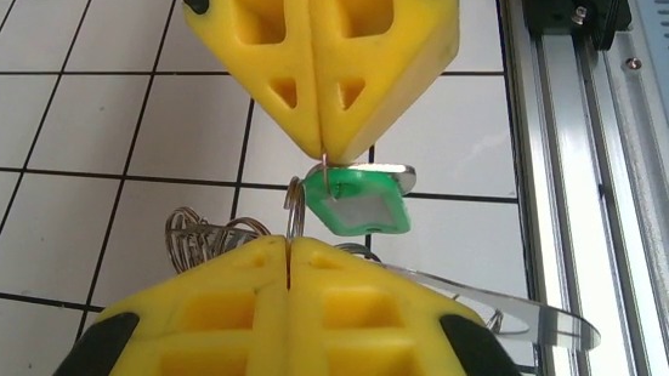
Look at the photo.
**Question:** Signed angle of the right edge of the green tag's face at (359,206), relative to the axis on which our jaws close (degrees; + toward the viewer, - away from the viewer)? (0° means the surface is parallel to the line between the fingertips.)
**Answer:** -2

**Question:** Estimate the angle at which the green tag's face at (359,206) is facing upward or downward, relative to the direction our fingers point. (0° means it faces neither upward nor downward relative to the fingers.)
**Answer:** down by 24 degrees

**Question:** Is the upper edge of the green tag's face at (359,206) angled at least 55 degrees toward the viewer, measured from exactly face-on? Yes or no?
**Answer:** yes

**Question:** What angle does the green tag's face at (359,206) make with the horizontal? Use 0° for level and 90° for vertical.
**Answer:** 81 degrees

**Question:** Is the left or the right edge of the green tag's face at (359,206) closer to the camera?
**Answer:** left

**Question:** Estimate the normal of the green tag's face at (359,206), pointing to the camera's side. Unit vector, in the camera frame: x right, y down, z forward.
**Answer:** [0.09, 0.88, -0.46]

